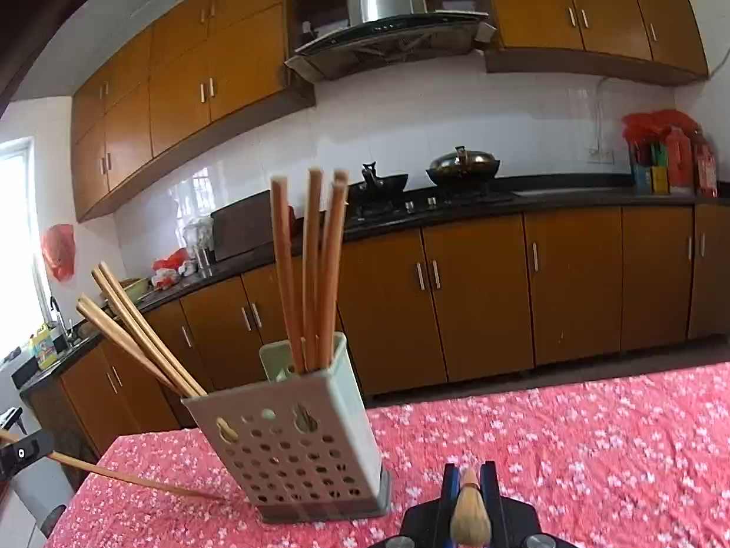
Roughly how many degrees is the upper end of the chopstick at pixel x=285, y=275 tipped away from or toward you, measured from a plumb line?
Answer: toward by 24°
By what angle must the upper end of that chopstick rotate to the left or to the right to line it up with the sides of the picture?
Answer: turn it right by 7°
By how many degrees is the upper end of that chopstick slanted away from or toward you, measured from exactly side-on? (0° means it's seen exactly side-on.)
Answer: toward by 34°
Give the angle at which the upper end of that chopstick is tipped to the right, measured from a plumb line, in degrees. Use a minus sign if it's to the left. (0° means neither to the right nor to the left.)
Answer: 7
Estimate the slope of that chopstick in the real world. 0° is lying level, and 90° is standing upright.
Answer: 65°
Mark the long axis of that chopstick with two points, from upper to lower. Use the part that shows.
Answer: x=277, y=176 and x=301, y=374
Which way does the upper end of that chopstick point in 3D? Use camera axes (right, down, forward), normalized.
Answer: (0.01, -0.85, -0.53)
